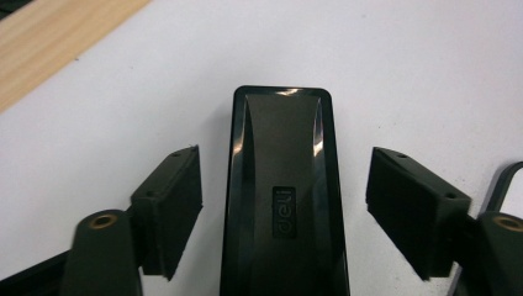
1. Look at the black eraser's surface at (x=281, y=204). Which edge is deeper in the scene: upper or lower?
the upper edge
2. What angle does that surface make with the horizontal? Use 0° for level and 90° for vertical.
1 degree
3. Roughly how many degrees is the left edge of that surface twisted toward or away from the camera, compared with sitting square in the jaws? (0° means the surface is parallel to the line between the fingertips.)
1 degree toward the camera
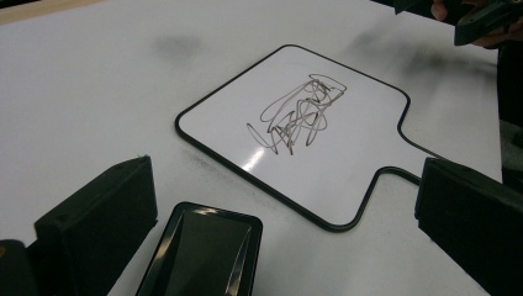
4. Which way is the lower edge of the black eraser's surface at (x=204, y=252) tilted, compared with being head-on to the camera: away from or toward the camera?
toward the camera
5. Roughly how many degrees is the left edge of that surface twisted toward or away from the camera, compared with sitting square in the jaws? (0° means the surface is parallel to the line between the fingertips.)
8 degrees toward the camera
